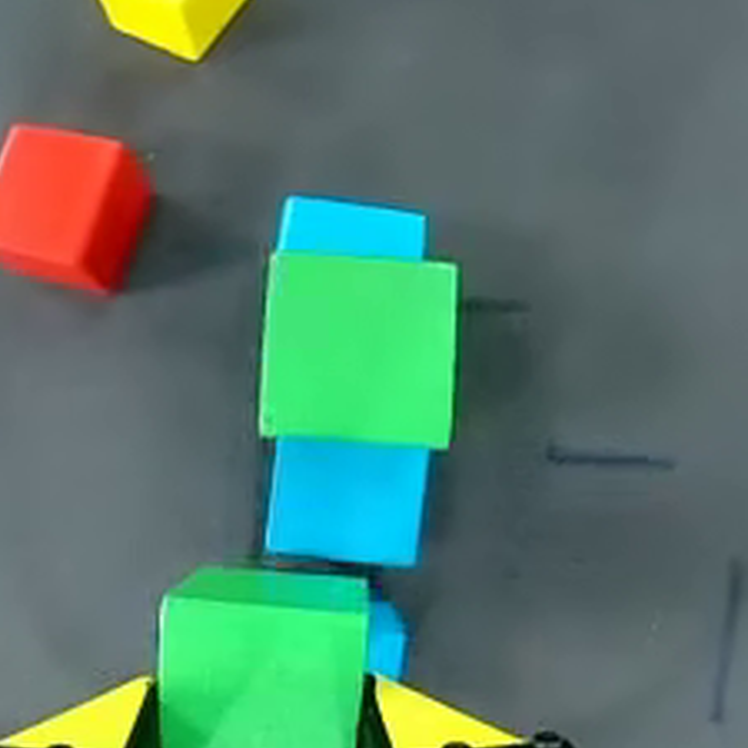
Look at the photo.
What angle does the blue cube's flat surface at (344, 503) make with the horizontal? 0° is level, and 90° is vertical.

2 degrees

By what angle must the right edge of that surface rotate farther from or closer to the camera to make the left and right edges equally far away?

0 degrees

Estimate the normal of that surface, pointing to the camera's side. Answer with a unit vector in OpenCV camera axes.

(0.05, -0.09, -0.99)

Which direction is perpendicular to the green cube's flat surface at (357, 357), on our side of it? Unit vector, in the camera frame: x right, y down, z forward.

(0.06, -0.10, -0.99)

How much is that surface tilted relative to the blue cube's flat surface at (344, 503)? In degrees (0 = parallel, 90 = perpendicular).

1 degree

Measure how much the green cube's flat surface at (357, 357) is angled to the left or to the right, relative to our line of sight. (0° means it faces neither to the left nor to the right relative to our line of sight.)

2 degrees right

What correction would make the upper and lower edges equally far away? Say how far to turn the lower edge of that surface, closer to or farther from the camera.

Turn it 7 degrees farther from the camera

